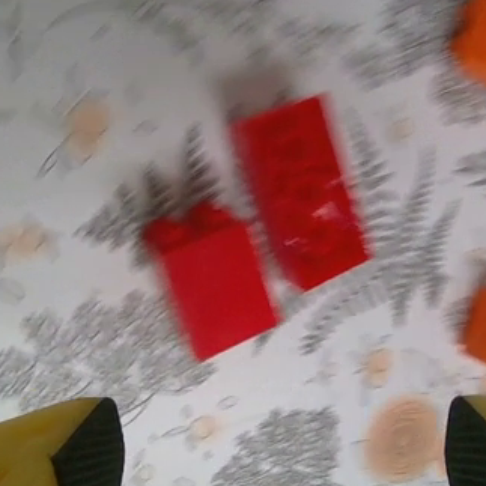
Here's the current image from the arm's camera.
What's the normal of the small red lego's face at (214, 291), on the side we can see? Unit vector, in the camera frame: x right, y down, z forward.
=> (0.31, 0.18, -0.93)
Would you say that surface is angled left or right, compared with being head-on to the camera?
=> right
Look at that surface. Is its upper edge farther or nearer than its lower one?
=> nearer
